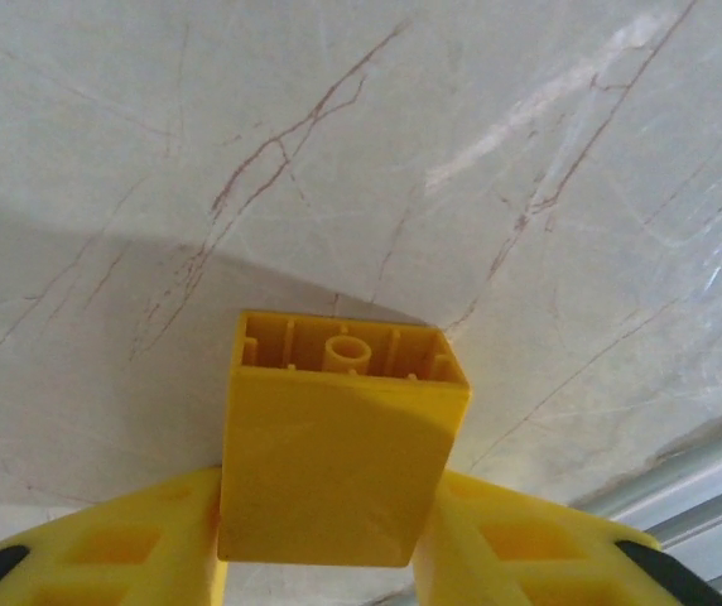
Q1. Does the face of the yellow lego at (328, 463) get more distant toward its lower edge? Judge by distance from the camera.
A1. yes

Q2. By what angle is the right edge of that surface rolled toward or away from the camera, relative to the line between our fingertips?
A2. 1° away from the camera

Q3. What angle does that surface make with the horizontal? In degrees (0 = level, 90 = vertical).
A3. 2°

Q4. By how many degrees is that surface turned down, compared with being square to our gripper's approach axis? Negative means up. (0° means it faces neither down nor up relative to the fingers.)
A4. 3

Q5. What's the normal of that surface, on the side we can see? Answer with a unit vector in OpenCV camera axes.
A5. x=0.10, y=0.47, z=-0.87

